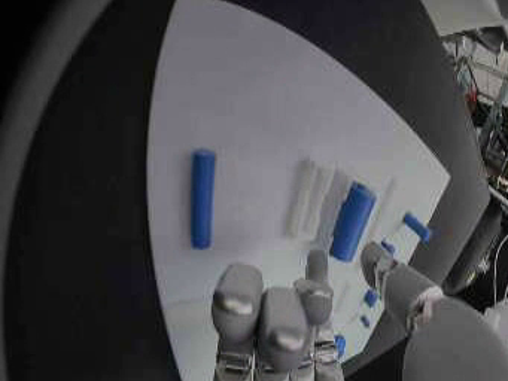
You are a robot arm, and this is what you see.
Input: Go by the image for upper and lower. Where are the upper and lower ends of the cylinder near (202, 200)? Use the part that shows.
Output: (203, 149) and (203, 249)
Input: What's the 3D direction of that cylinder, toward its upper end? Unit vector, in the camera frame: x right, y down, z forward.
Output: [0.12, -0.93, -0.34]
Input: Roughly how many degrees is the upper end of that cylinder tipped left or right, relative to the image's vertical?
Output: 0 degrees.
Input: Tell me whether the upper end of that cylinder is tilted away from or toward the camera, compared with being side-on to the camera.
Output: Toward the camera.
